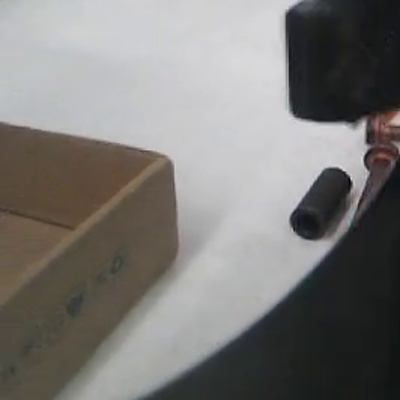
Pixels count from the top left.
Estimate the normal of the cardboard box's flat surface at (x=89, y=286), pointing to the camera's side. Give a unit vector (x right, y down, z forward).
[0.86, 0.21, -0.46]
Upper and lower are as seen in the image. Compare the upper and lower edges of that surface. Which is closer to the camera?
Upper.
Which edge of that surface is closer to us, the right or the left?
Left.
